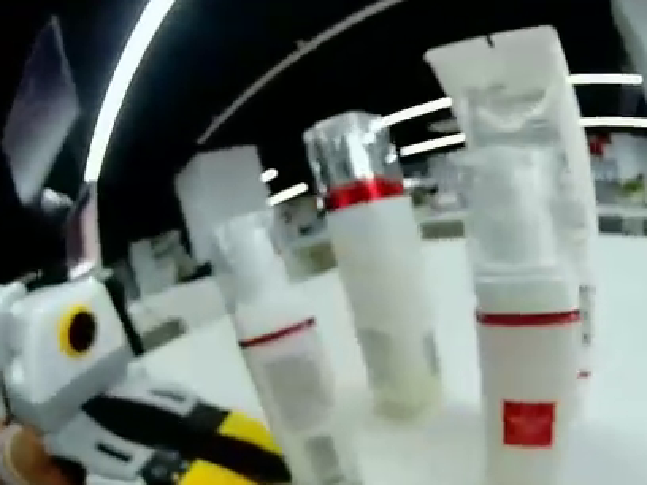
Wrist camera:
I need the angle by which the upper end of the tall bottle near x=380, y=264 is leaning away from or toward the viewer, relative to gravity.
3 degrees away
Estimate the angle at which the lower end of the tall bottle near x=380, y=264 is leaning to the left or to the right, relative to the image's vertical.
13 degrees right
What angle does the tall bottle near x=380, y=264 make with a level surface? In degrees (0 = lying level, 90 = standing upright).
87 degrees
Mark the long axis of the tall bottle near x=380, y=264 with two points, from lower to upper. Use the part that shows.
x=410, y=418 and x=339, y=114
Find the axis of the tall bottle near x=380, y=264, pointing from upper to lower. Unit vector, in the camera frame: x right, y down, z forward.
[0.25, 0.97, -0.02]
